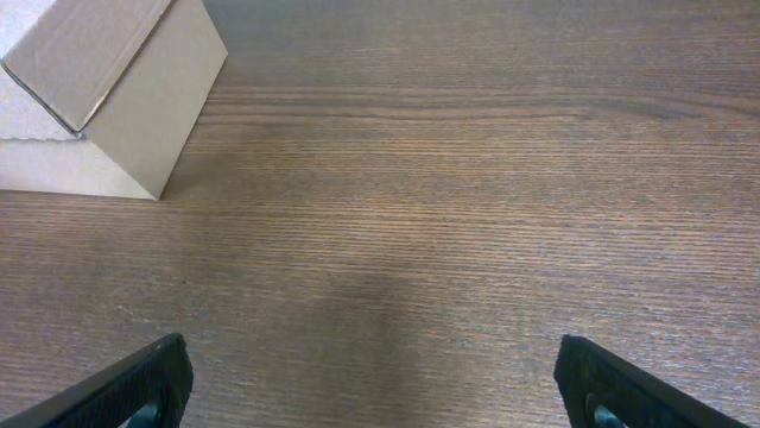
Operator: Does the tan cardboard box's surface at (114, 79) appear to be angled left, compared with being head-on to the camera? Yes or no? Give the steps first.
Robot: Normal (right, down, forward): (0.99, 0.10, -0.13)
Result: no
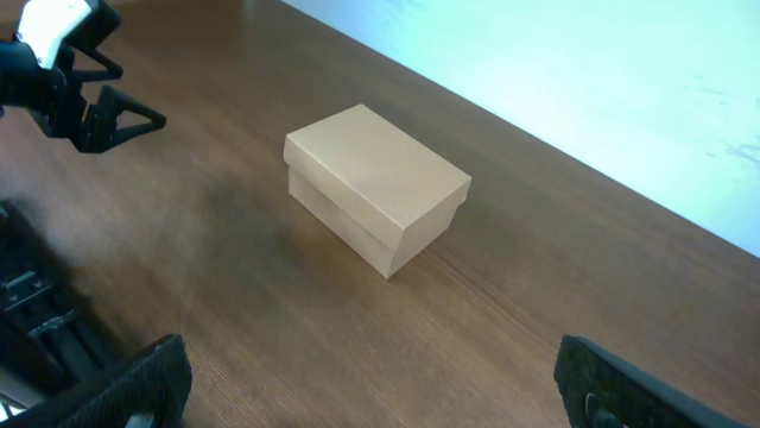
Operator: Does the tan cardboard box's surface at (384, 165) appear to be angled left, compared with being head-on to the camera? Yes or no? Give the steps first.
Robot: Normal (right, down, forward): (0.17, -0.67, -0.73)
Result: no
